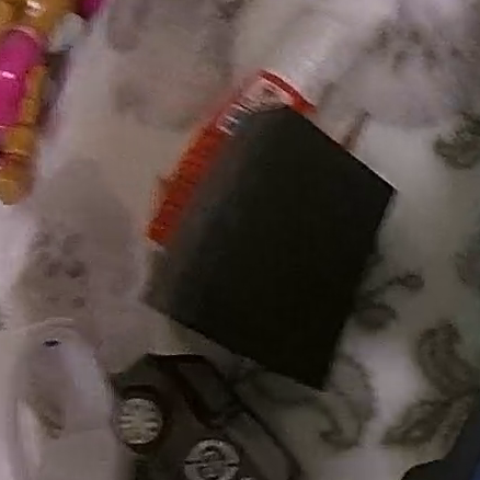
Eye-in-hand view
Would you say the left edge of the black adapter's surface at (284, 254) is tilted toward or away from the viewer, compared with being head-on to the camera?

toward

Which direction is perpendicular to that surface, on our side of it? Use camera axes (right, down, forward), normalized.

(0.40, 0.01, -0.91)

